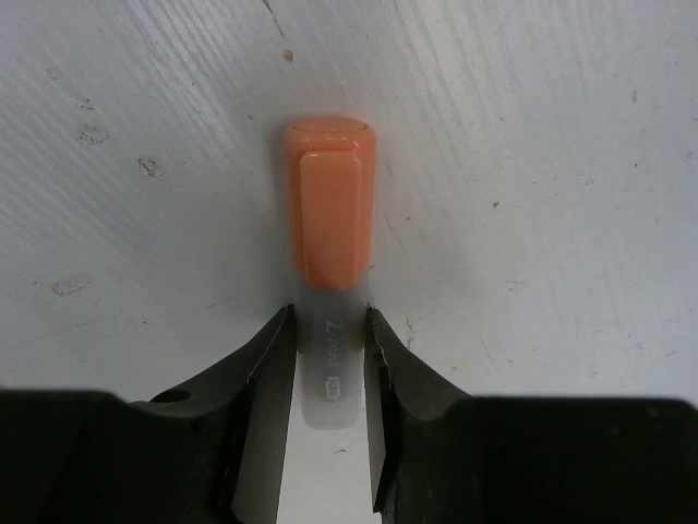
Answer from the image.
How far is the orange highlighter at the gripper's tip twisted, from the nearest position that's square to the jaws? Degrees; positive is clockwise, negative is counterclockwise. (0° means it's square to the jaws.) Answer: 2
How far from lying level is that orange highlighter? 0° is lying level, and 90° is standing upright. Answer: 3°
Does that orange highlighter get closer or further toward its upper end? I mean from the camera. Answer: closer
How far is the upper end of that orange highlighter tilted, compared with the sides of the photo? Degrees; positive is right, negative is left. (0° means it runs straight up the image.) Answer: 1
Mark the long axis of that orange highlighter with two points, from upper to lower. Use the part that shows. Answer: (333, 118) and (328, 428)
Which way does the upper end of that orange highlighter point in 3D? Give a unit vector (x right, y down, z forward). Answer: [0.04, -0.79, -0.61]
